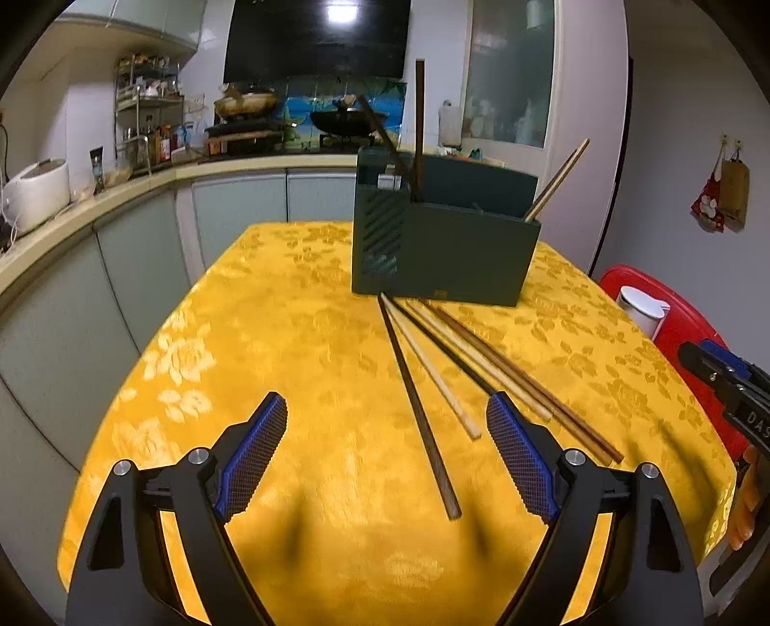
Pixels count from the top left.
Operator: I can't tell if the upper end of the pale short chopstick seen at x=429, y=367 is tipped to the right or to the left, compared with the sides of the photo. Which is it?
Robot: To the left
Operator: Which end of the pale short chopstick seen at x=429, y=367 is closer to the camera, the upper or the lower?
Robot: The lower end
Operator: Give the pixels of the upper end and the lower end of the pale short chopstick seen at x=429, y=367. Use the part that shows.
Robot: x=380, y=295 and x=477, y=439
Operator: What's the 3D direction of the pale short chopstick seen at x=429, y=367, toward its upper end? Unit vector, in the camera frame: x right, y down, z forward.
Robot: [-0.34, -0.53, 0.77]
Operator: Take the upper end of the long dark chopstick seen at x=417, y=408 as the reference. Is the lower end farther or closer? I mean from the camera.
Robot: Closer
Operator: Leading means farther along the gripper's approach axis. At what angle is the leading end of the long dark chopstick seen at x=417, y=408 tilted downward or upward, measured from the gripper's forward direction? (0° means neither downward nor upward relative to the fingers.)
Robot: 20° upward
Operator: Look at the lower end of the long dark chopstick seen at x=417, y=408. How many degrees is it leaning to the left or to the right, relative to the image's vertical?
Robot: 19° to the right
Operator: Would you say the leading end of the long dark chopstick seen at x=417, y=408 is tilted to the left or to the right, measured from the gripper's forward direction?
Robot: To the left
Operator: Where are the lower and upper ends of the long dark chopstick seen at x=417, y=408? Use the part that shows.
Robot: x=456, y=519 and x=378, y=295
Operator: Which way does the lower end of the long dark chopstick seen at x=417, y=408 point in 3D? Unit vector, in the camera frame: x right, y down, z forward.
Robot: [0.19, 0.55, -0.81]
